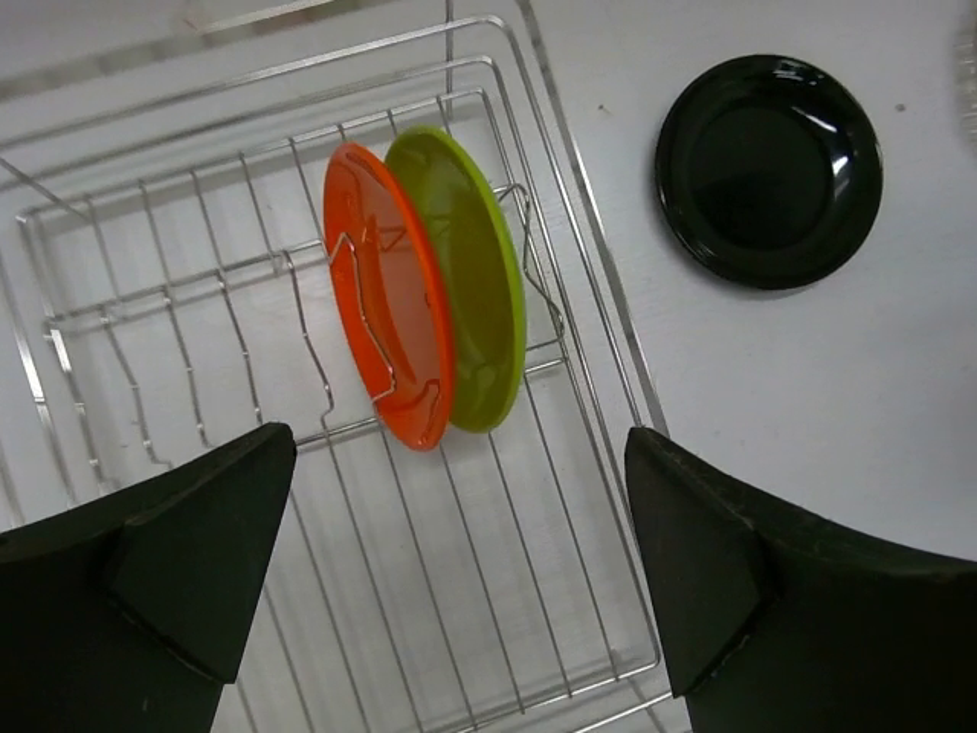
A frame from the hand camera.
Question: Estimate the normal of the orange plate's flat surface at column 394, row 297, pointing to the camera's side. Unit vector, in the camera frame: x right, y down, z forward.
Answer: x=-0.87, y=0.28, z=-0.42

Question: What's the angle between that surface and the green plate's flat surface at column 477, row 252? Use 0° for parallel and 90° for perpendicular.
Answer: 4 degrees

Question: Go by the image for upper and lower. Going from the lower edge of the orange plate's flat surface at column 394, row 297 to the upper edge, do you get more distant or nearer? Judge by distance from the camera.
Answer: nearer

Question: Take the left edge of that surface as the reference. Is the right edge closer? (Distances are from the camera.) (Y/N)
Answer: Y

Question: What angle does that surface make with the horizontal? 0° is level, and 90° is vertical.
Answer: 71 degrees

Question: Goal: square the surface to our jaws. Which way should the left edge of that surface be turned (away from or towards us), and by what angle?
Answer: turn it towards us by 60 degrees

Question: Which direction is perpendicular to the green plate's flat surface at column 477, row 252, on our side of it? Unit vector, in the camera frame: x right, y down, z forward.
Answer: x=-0.86, y=0.23, z=-0.46

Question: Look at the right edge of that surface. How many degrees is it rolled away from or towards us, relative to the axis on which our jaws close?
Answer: towards by 60 degrees

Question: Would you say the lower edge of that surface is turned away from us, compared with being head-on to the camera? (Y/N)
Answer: Y

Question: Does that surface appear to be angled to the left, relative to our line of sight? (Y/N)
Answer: Y

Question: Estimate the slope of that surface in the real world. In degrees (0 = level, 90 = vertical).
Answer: 68 degrees

